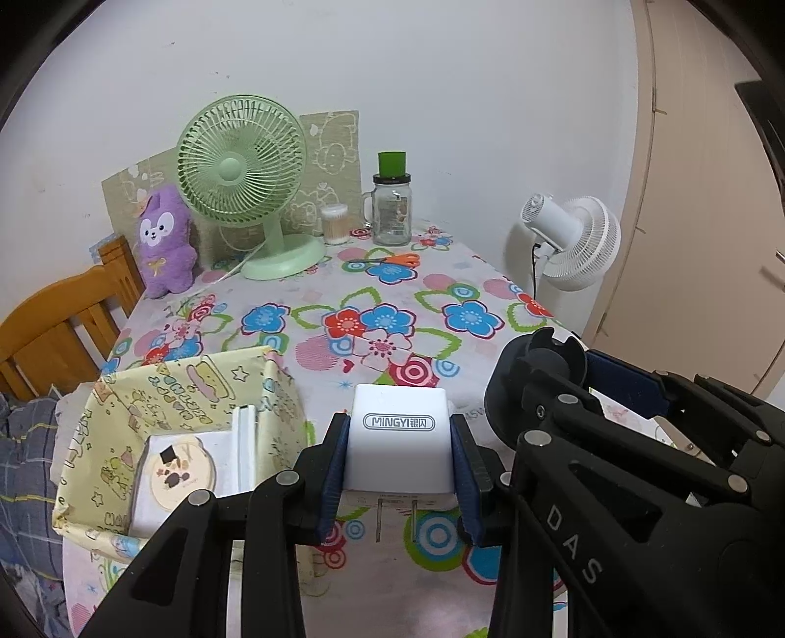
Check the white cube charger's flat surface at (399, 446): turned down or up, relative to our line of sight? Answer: Up
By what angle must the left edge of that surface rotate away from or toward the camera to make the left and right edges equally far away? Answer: Turn it away from the camera by 4°
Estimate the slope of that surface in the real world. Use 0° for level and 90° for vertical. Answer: 10°
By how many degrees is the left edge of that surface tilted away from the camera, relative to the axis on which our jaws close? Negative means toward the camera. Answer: -2
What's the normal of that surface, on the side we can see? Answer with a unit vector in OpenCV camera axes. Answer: (0.04, -0.70, -0.71)
